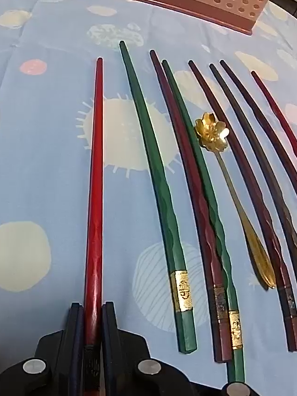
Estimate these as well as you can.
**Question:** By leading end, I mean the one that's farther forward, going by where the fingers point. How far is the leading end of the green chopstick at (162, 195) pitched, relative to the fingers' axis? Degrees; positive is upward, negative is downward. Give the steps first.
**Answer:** Ends: upper (120, 41); lower (188, 353)
Axis, lower to upper (right, down, forward): x=-0.16, y=-0.87, z=0.46
Fingers: x=-0.20, y=-0.14, z=0.97
Result: 53

